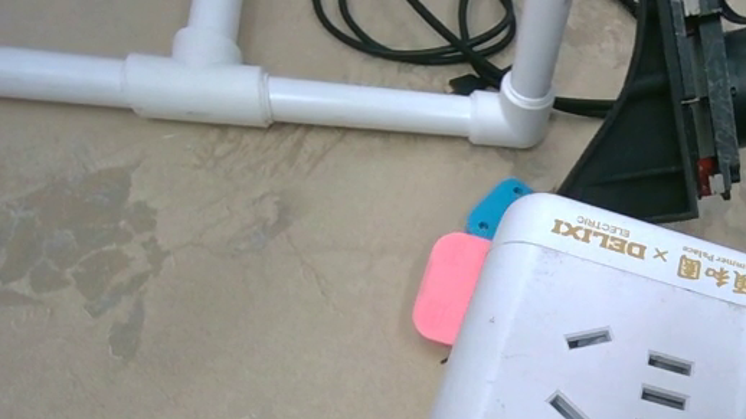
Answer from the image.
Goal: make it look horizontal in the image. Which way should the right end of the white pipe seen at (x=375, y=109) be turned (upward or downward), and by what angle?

turn it up by 5 deg

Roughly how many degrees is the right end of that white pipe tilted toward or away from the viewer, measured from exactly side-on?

toward by 1 deg

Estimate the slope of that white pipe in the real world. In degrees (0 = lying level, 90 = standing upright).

2 deg

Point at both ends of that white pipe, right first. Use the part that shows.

(x=471, y=118) and (x=269, y=99)

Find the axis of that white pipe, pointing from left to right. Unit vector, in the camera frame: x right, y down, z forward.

[1.00, 0.01, -0.02]

